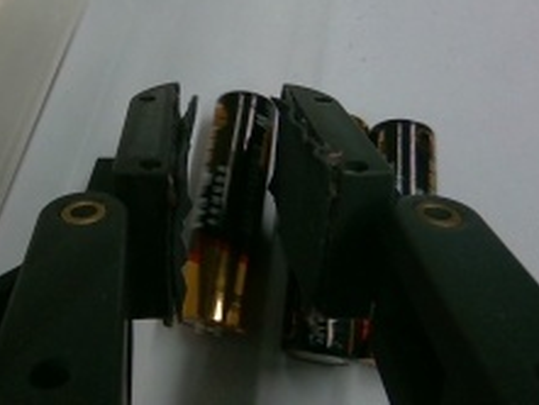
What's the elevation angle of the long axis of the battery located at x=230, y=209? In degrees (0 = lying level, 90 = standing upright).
5 degrees
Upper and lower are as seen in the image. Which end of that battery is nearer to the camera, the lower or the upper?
the lower end
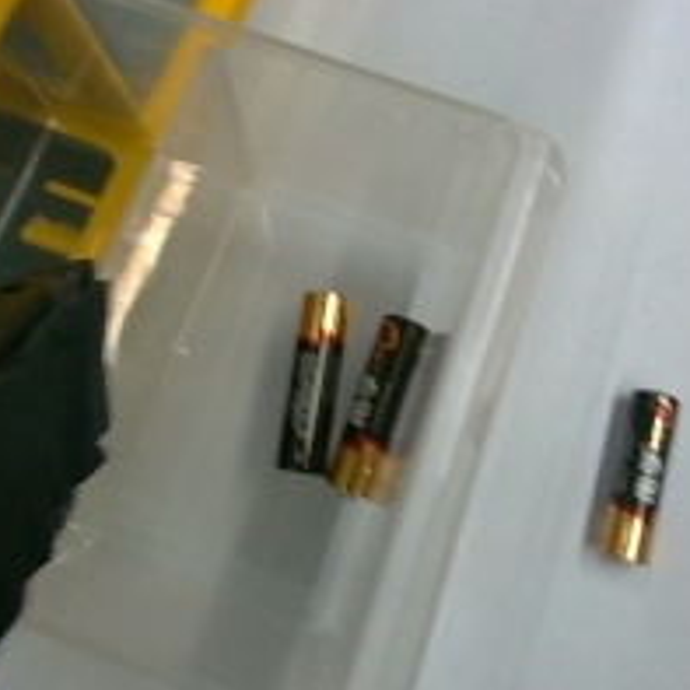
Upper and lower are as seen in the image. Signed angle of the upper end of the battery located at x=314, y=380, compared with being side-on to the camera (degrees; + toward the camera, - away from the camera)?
-7
